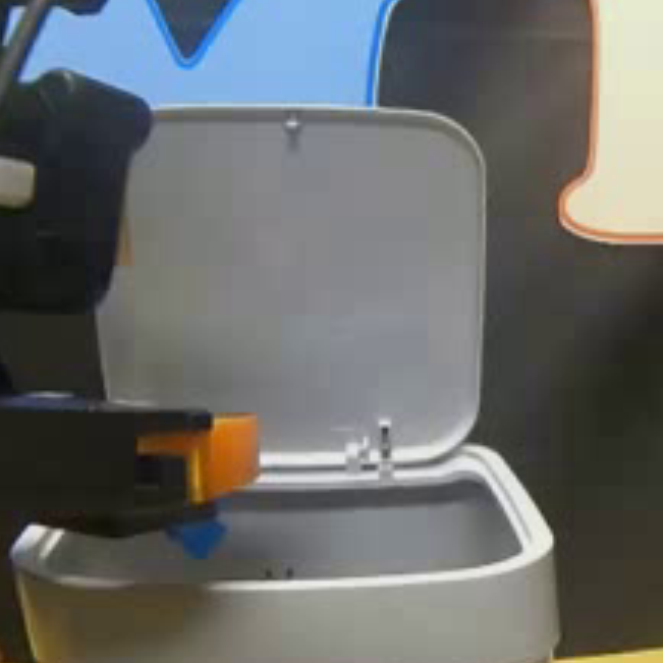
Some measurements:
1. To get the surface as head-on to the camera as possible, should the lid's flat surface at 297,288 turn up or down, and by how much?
Turn it up by 9 degrees
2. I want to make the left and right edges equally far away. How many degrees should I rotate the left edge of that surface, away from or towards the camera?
Turn it away from the camera by 1 degree
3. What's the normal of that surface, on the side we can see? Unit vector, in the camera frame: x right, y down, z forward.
(0.05, 0.20, -0.98)
